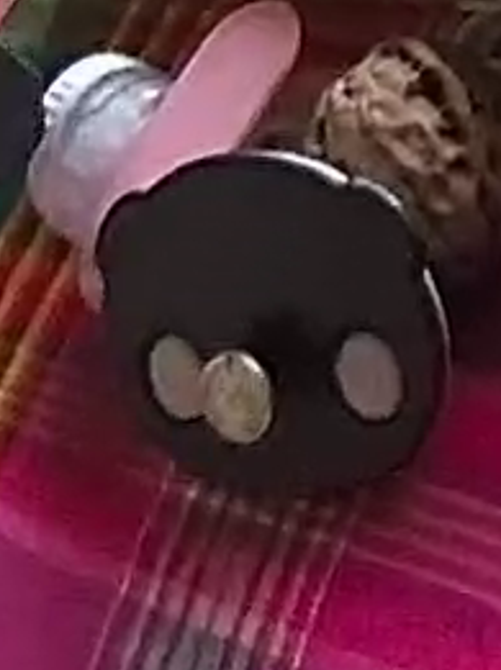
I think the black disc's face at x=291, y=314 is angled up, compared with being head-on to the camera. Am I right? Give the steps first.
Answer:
Normal (right, down, forward): [-0.40, 0.30, -0.87]
Result: No
